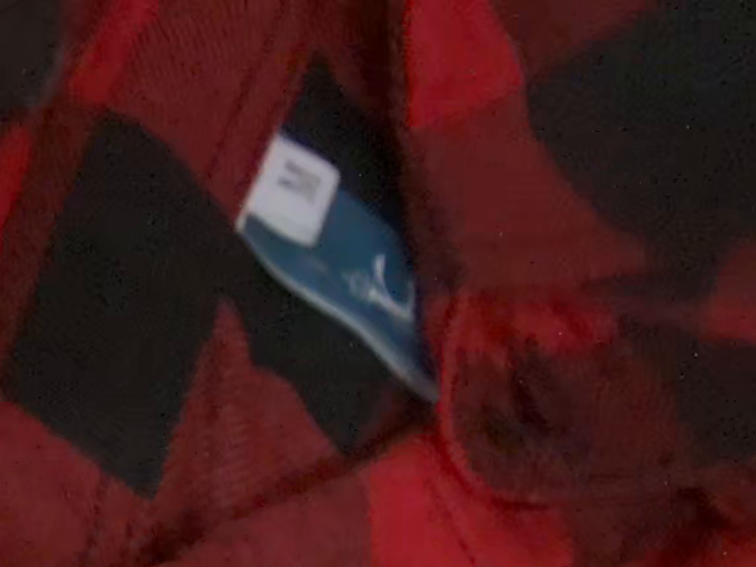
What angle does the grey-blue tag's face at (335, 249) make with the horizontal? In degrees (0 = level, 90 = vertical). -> 21°
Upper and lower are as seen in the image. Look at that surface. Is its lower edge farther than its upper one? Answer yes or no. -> no
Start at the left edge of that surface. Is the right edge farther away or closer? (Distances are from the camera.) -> farther away
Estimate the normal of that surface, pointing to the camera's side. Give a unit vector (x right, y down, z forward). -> (0.56, -0.41, -0.72)
